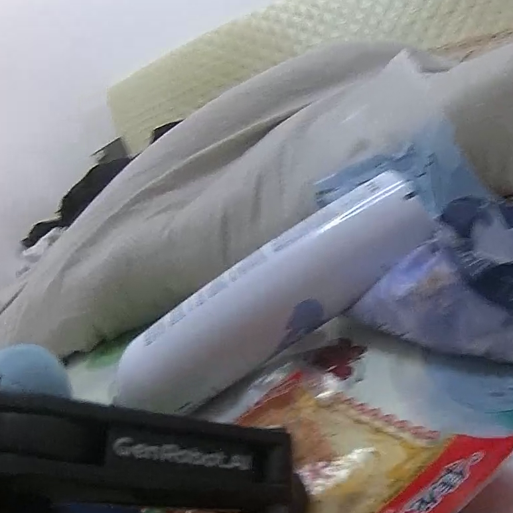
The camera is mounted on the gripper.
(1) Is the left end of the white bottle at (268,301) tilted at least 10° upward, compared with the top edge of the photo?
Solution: nope
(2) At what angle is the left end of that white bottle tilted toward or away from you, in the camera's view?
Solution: 8° away from me
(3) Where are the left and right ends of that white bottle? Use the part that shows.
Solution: (120,409) and (423,204)
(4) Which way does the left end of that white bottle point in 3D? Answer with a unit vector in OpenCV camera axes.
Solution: x=-0.82, y=0.56, z=0.10
